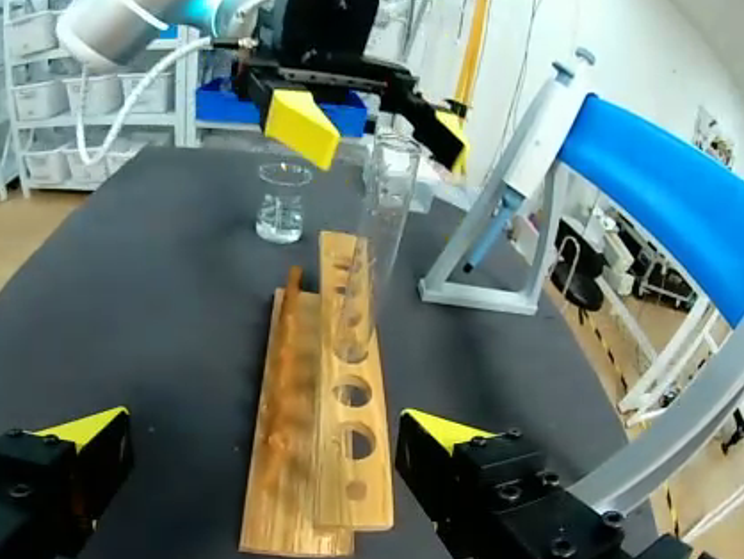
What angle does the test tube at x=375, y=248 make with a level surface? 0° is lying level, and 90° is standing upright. 89 degrees.
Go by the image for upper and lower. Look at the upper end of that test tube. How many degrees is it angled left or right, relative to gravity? 0 degrees.
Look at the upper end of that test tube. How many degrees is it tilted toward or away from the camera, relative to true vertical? Away by 1 degree.
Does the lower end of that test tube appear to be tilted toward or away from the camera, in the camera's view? Away.
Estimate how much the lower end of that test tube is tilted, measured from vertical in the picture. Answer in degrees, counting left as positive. 15
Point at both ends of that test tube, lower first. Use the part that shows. x=341, y=360 and x=403, y=135
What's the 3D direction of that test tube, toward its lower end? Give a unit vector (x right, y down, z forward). x=-0.24, y=0.80, z=0.55
